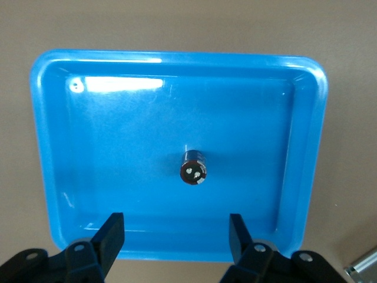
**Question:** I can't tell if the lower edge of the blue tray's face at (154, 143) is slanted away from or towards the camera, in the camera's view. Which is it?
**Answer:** Away

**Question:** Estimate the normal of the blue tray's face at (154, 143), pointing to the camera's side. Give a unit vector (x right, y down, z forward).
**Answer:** (0.00, 0.23, -0.97)

